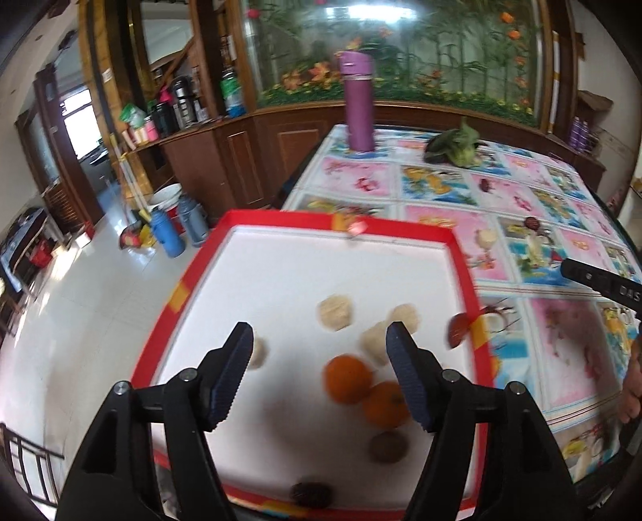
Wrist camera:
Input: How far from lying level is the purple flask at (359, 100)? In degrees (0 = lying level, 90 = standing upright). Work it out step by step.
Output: Ends: upper (354, 50); lower (361, 151)
Axis, lower to upper (right, down, forward): (-0.11, -0.68, -0.73)
Up: (-0.04, -0.71, -0.71)
Result: 85°
